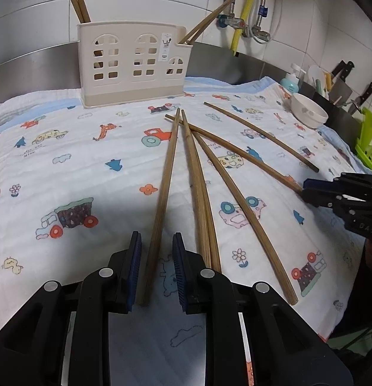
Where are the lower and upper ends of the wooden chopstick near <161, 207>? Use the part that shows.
<143, 305> and <178, 108>
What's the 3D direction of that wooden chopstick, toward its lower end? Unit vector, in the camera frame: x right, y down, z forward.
[-0.05, 0.76, -0.65]
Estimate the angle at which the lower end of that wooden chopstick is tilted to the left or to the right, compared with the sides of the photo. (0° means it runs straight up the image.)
To the left by 10 degrees.
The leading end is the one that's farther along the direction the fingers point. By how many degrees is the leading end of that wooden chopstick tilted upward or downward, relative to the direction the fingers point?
Upward by 35 degrees.
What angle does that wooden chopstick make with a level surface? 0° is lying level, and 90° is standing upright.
0 degrees.
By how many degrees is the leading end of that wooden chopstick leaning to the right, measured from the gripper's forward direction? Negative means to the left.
11
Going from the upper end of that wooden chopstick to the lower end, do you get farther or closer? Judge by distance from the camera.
Closer.
